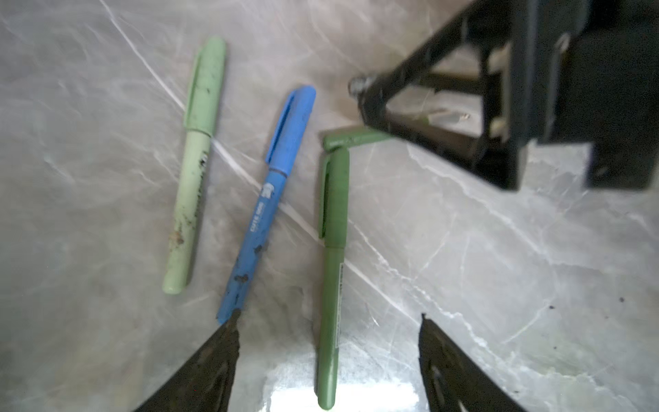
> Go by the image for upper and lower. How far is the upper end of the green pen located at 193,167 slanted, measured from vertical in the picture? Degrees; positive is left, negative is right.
-8
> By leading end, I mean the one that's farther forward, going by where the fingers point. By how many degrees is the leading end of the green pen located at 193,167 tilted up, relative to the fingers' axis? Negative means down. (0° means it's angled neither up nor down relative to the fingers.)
54
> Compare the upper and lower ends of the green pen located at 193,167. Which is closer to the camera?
Lower
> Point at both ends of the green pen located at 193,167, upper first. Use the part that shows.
212,34 and 175,294
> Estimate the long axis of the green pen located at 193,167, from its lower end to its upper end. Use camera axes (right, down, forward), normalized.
x=0.05, y=-0.99, z=0.16
